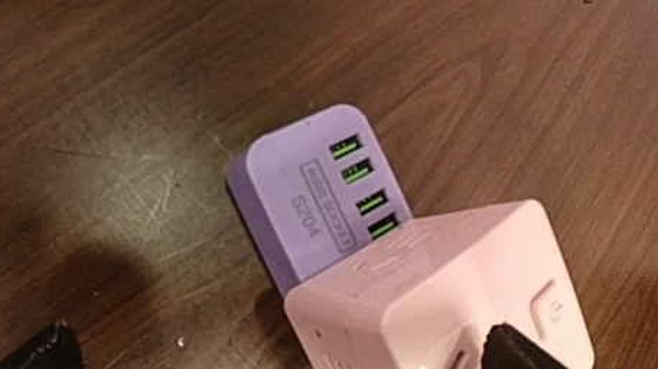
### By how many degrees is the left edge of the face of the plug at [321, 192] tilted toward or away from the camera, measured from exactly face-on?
Toward by 23 deg.

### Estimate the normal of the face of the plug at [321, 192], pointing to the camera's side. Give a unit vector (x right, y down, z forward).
(0.40, -0.14, -0.91)

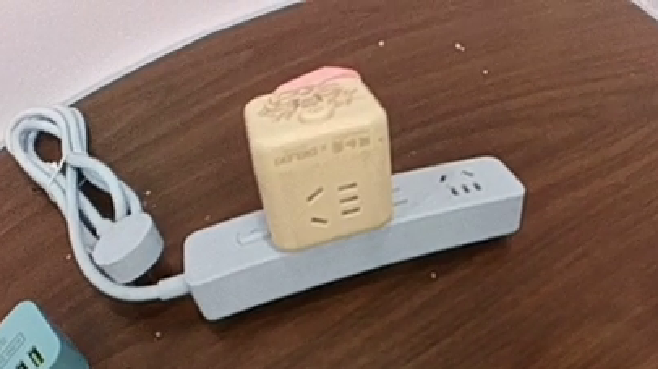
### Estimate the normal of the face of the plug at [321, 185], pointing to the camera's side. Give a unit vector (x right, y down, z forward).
(0.21, 0.47, -0.86)

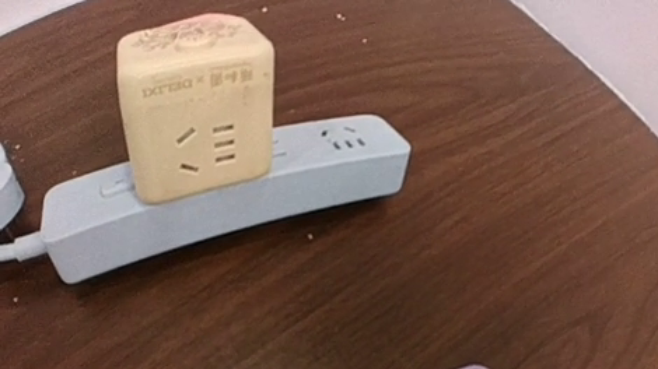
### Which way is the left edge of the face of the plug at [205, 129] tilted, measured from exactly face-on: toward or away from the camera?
Toward.

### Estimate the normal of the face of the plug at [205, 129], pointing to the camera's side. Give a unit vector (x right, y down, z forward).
(0.39, 0.52, -0.76)

